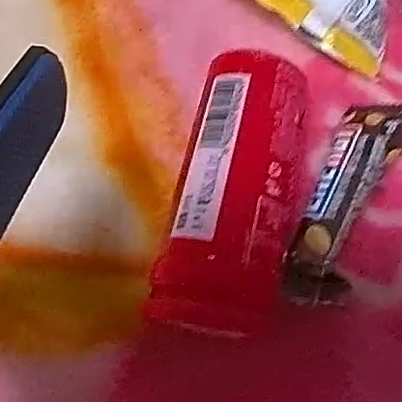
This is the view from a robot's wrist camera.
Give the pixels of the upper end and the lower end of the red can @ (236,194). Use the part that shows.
(260,51) and (213,335)
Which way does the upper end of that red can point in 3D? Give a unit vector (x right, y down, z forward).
x=0.19, y=-0.90, z=0.40
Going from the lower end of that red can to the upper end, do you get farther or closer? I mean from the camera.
farther
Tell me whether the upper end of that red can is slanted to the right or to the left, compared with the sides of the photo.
to the right
